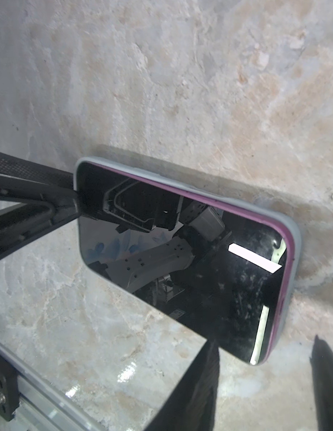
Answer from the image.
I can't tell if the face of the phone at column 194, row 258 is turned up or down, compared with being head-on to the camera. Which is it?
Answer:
down
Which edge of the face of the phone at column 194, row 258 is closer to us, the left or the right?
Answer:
the right edge
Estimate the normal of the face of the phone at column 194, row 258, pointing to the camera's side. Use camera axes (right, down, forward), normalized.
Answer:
x=-0.69, y=0.19, z=-0.70
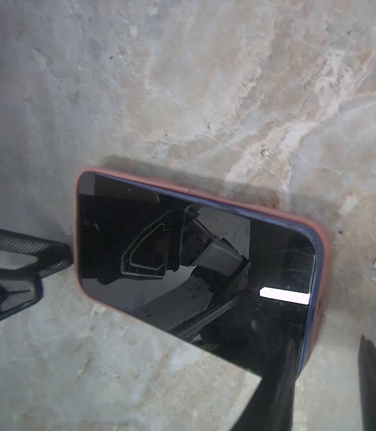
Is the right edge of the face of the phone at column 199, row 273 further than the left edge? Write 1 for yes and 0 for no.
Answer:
0
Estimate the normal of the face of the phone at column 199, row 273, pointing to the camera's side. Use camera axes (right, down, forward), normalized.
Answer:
x=-0.69, y=0.14, z=-0.71
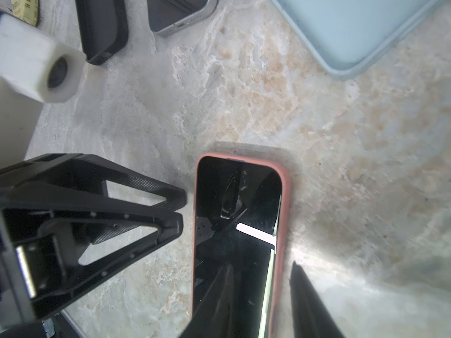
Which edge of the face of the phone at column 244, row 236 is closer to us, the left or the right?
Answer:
the right edge
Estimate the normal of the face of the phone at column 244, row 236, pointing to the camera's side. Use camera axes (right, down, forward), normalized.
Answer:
x=-0.60, y=0.11, z=-0.79
